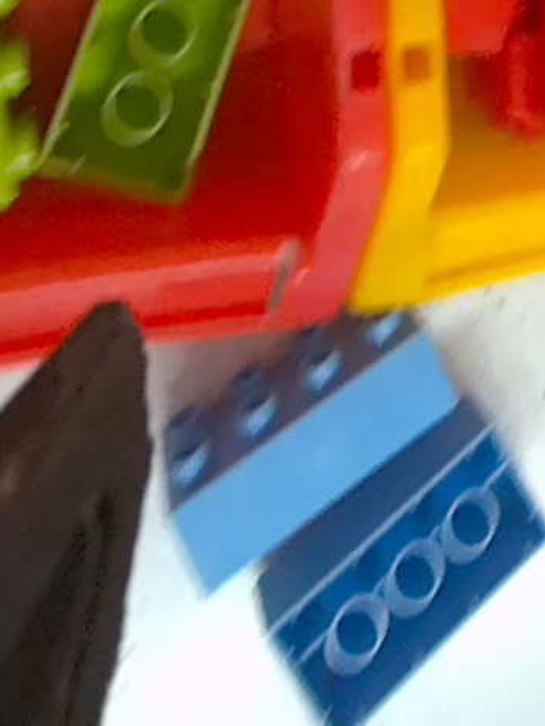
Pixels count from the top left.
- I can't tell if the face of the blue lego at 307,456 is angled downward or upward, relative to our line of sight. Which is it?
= downward
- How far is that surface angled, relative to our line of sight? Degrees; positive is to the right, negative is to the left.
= 14
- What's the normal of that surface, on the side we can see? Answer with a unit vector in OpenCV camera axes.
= [0.19, 0.37, -0.91]
